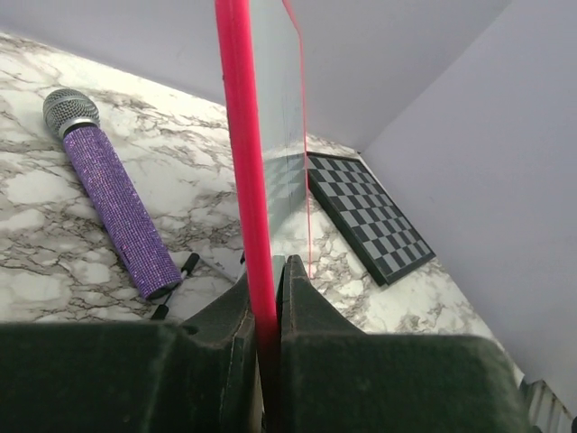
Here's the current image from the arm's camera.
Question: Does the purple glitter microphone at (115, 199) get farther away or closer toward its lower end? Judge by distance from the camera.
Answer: closer

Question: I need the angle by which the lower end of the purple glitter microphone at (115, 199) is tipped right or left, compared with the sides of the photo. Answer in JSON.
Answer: {"direction": "right", "degrees": 28}

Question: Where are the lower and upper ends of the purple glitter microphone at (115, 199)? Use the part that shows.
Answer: (165, 294) and (58, 89)

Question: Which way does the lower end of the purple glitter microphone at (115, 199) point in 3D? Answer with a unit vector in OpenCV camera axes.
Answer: [0.53, 0.82, -0.21]

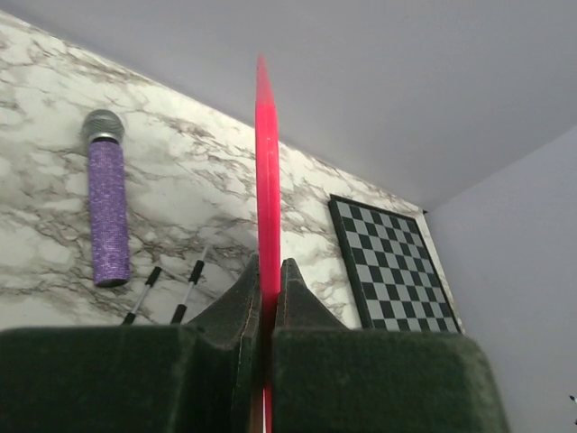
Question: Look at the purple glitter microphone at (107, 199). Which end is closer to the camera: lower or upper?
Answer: lower

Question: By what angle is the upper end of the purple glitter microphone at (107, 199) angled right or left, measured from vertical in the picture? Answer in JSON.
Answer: {"direction": "left", "degrees": 4}

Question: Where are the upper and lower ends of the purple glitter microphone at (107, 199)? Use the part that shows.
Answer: (102, 109) and (113, 286)

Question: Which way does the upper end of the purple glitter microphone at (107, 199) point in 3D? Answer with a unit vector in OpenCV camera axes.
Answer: [-0.24, -0.90, 0.36]

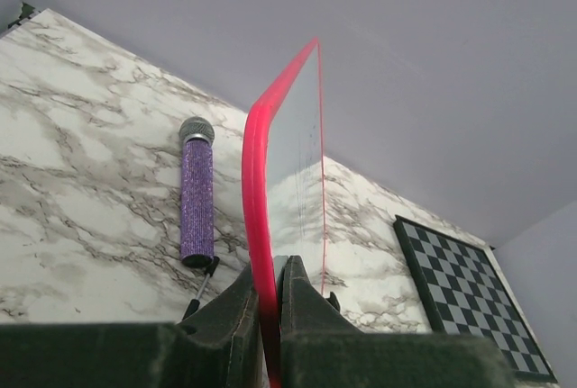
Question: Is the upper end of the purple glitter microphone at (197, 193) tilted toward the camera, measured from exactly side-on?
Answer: no

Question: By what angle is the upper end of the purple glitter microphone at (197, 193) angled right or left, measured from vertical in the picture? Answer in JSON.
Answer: {"direction": "none", "degrees": 0}

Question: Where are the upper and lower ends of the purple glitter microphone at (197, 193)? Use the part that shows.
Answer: (197, 117) and (197, 267)

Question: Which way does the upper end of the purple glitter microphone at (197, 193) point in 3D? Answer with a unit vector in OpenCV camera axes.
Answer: [-0.15, -0.77, 0.62]

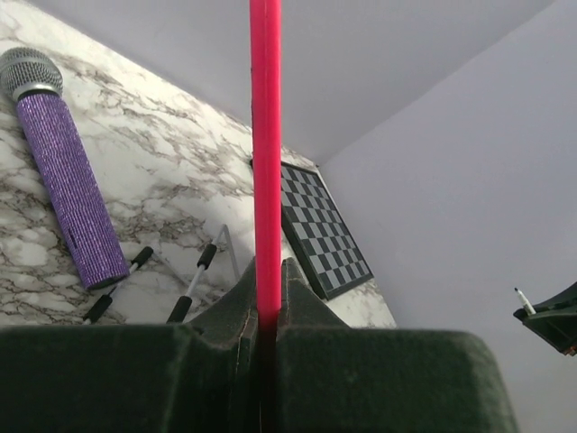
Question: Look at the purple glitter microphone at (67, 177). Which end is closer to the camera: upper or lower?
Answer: lower

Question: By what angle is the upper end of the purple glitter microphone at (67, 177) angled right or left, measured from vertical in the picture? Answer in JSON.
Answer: {"direction": "left", "degrees": 22}

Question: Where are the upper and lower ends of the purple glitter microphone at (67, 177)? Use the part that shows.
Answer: (14, 48) and (111, 284)

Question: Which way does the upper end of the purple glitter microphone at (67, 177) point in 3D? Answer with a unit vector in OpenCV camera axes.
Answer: [-0.44, -0.89, 0.14]

